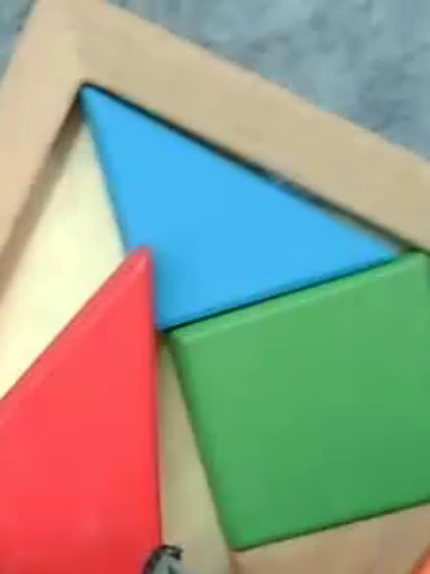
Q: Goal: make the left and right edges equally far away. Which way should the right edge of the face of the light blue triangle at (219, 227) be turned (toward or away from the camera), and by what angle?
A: turn it toward the camera by 12 degrees
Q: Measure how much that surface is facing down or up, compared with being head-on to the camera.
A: down by 2 degrees
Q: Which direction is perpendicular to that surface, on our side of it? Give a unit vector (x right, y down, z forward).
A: [0.21, 0.09, -0.97]
